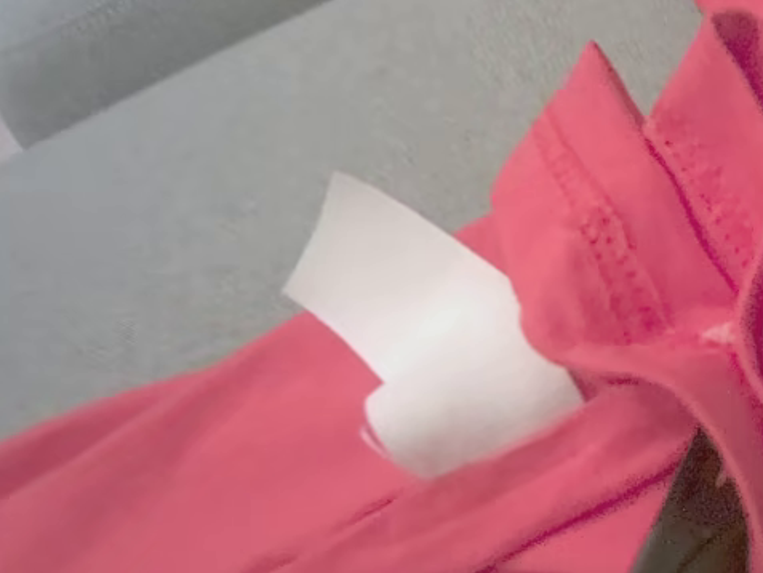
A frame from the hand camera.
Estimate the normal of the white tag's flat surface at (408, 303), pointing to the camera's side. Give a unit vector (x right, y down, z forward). [-0.47, -0.44, -0.76]
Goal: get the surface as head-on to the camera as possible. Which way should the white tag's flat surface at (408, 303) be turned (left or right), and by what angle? turn it 30° right
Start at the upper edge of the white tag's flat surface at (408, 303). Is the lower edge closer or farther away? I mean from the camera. closer
